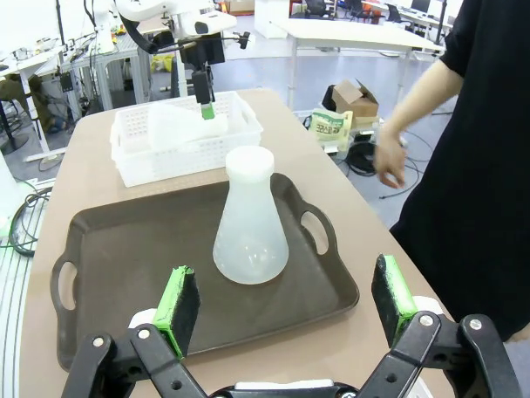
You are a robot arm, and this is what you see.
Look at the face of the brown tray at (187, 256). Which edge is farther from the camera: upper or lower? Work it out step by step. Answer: Normal (right, down, forward): (0.02, -0.74, -0.67)
Result: The upper edge.
